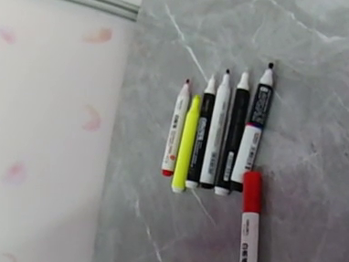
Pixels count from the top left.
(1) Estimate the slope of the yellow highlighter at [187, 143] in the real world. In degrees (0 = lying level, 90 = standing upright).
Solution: 0°
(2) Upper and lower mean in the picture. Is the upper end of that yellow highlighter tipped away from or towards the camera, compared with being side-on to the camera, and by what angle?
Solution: 7° away
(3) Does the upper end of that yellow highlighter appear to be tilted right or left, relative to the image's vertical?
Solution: right
